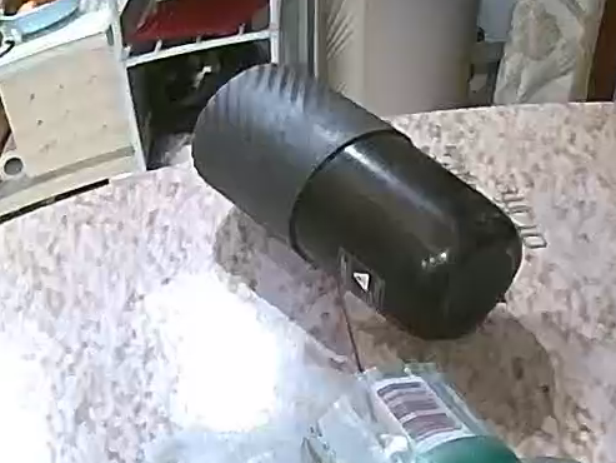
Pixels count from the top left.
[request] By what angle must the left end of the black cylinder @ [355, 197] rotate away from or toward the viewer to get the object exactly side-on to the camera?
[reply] turn it toward the viewer by 35°
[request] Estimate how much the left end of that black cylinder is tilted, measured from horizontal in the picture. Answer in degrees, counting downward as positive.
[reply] -35
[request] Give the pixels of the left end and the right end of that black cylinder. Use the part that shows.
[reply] [209, 102] and [499, 301]
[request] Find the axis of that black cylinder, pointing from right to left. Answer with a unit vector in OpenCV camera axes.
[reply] x=-0.66, y=-0.51, z=0.55
